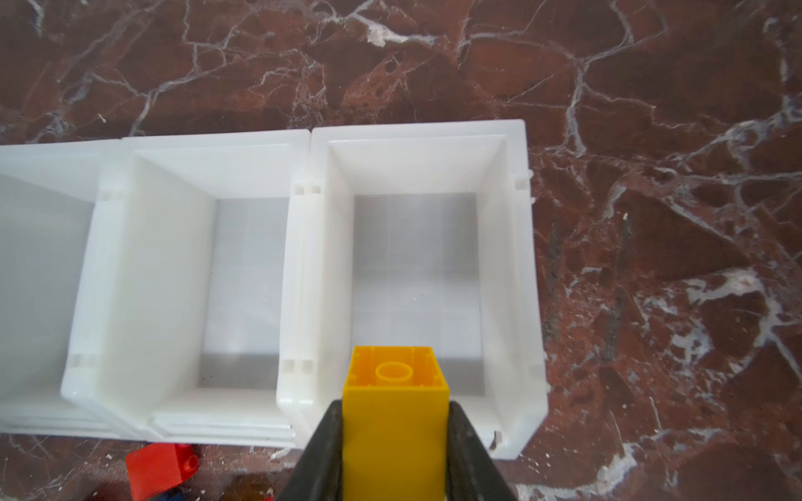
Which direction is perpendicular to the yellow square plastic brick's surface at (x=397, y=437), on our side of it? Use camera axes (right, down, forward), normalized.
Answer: (0.05, 0.02, -1.00)
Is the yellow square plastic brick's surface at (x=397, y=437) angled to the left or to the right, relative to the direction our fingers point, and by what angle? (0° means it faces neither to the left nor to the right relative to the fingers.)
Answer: 0 deg
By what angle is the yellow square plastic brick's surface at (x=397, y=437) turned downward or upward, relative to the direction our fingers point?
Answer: Up by 26 deg
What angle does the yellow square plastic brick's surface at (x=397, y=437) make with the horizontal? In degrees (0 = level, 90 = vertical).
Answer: 13 deg
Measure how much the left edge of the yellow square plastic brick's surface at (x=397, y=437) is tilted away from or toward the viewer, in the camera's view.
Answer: Toward by 2 deg
